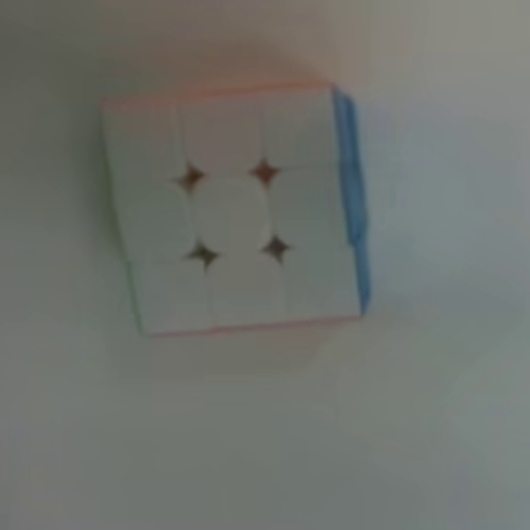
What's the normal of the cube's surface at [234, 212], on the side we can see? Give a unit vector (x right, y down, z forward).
(-0.15, 0.14, -0.98)
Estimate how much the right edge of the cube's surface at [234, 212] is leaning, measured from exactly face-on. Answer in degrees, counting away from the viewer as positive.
-10
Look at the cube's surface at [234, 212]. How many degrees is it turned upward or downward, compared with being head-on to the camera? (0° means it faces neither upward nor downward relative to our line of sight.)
Downward by 6°.
